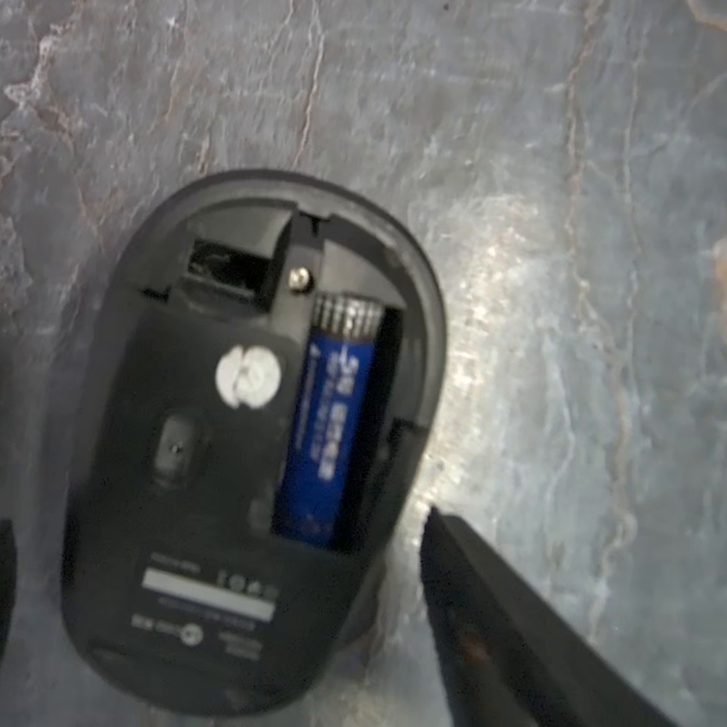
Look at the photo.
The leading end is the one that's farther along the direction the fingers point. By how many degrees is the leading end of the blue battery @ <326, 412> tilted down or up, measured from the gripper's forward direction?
63 degrees up
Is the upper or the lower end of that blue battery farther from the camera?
the lower end
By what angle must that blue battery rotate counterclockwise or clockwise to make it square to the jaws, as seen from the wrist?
turn it 14 degrees counterclockwise
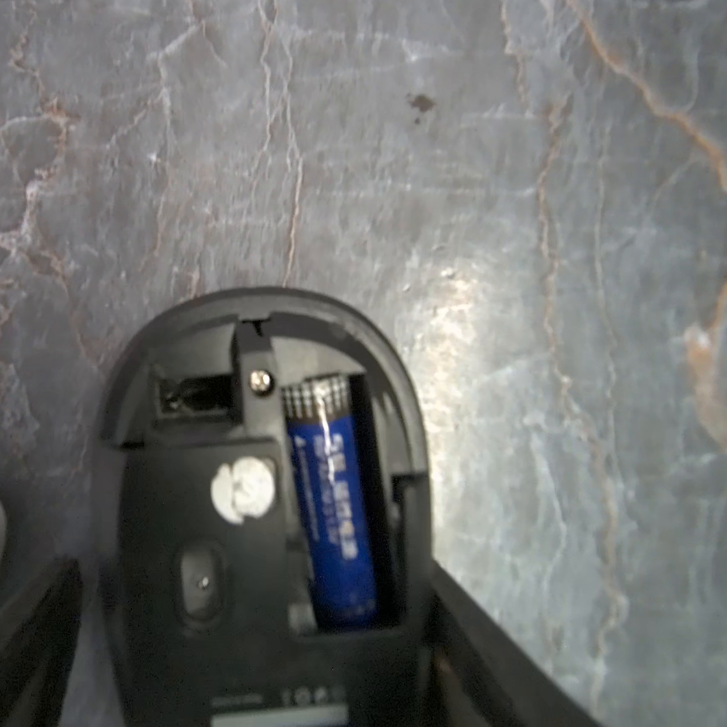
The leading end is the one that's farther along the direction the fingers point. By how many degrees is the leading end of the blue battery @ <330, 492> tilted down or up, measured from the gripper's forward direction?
58 degrees up
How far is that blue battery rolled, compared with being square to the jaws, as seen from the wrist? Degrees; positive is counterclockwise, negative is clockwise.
6
